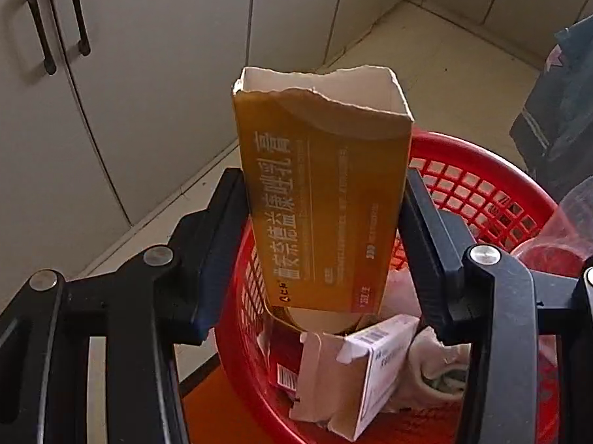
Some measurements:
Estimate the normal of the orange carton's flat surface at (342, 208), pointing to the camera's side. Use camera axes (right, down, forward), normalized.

(-0.18, 0.73, -0.66)

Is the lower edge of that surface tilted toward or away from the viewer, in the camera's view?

away

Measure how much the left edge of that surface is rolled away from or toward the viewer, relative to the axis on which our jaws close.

8 degrees away

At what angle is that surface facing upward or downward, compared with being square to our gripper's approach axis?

11 degrees down

